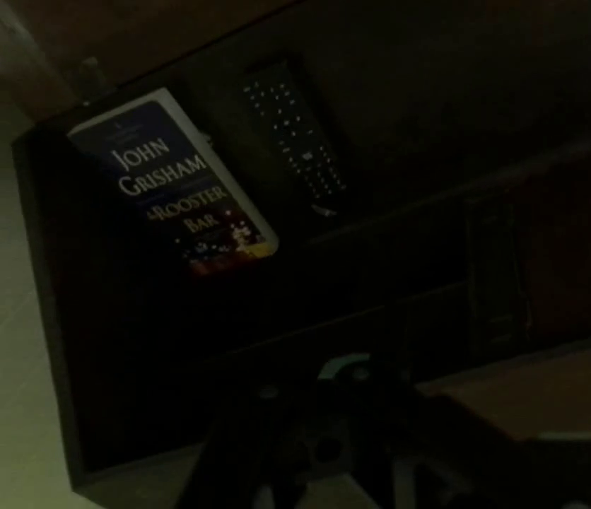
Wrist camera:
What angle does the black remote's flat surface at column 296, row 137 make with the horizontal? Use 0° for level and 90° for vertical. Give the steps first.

Normal (right, down, forward): (-0.26, 0.63, -0.73)
Up: (-0.22, 0.62, -0.76)
Result: 3°.

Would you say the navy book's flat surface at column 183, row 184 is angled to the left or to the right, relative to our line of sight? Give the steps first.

Normal (right, down, forward): (-0.20, 0.61, -0.77)
Result: To the left.

